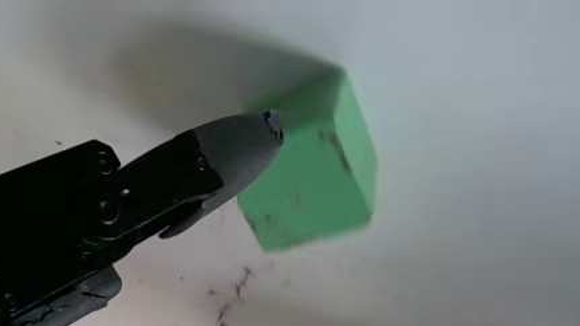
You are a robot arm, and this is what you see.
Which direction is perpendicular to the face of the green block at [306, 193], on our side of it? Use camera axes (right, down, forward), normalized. [-0.16, 0.44, -0.88]
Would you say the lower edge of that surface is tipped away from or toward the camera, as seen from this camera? away
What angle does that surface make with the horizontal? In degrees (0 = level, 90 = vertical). 0 degrees
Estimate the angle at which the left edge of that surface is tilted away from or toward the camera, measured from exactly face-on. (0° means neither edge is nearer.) 9 degrees away
